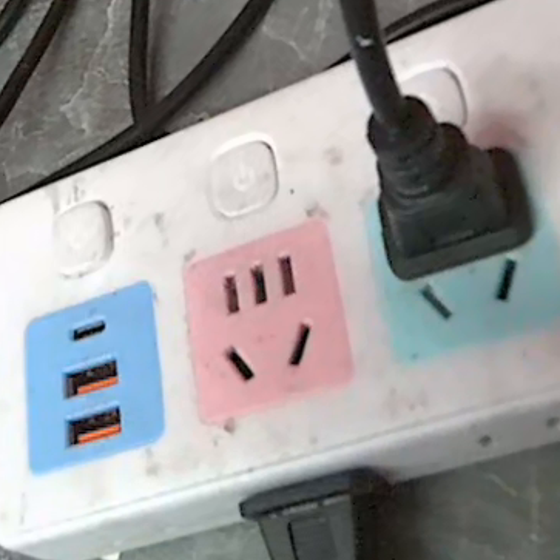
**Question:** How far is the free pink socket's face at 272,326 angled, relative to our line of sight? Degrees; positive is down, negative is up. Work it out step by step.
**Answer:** Normal (right, down, forward): (-0.41, -0.31, -0.86)
Result: -18

